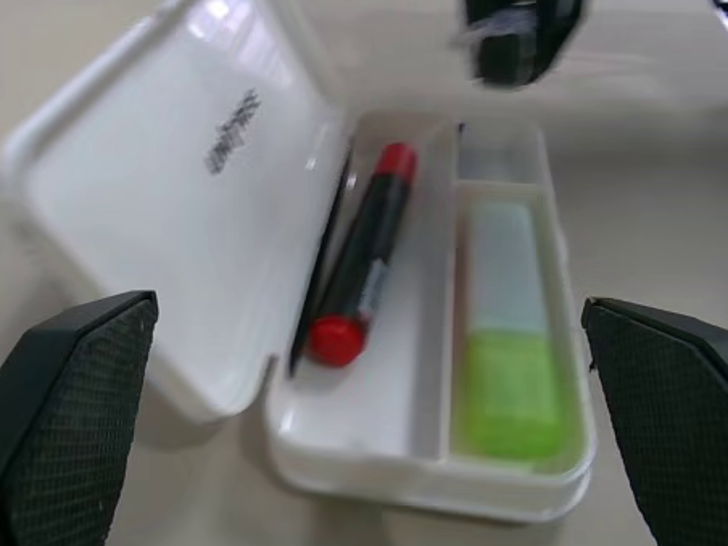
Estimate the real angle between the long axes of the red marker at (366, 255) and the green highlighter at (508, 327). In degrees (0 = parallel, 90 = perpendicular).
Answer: 5 degrees
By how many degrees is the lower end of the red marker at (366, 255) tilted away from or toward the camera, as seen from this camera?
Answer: Toward the camera by 52 degrees
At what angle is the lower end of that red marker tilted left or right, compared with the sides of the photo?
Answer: Left by 17 degrees
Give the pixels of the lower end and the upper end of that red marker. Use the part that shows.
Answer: (331, 365) and (401, 142)
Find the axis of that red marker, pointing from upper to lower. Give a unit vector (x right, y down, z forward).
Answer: [-0.20, 0.64, -0.74]
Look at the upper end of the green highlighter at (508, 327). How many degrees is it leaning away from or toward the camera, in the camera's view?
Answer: Away from the camera by 50 degrees
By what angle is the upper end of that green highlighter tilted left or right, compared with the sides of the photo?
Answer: Left by 3 degrees
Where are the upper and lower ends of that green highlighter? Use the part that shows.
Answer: (500, 200) and (516, 459)
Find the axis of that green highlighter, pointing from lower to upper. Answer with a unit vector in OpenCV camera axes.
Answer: [0.13, -0.61, 0.78]
